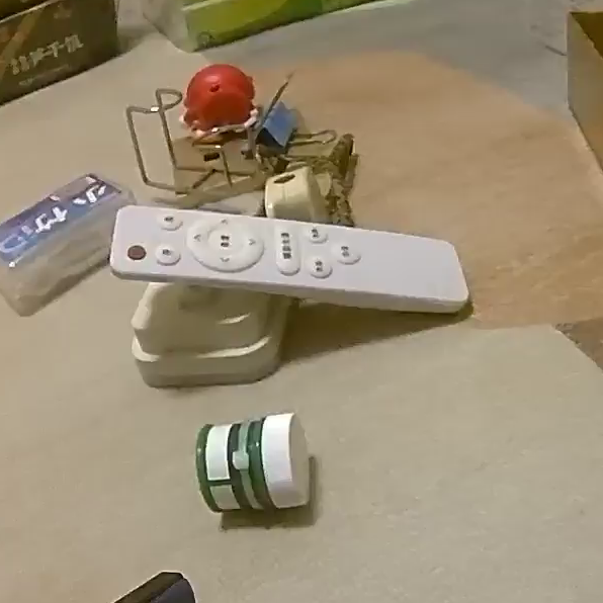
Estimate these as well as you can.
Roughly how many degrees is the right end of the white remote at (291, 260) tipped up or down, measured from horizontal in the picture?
9° down.
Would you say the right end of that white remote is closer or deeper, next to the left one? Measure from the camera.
Deeper.
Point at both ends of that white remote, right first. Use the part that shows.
(469, 289) and (113, 235)
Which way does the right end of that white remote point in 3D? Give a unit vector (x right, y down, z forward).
(0.97, 0.14, 0.18)
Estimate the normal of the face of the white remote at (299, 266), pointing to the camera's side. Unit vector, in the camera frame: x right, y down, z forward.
(0.23, -0.62, -0.75)
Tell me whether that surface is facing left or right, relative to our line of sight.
Right.
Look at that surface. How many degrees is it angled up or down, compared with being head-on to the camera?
42° up.
